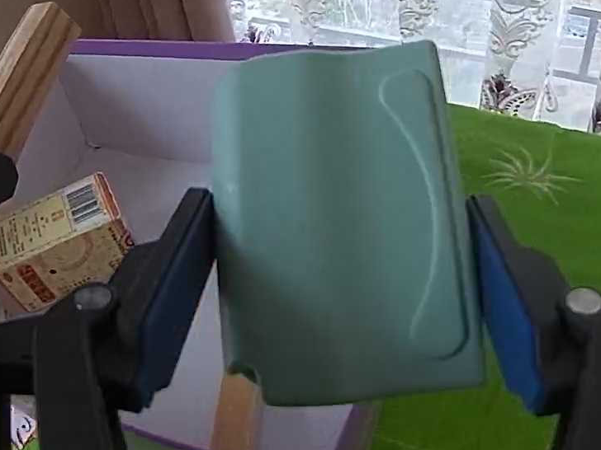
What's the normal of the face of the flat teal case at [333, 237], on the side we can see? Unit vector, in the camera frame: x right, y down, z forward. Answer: (-0.14, -0.10, -0.98)
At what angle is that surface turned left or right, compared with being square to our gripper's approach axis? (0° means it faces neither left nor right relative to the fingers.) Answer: 5 degrees left.
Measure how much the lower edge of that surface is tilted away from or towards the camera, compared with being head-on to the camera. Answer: 4 degrees towards.
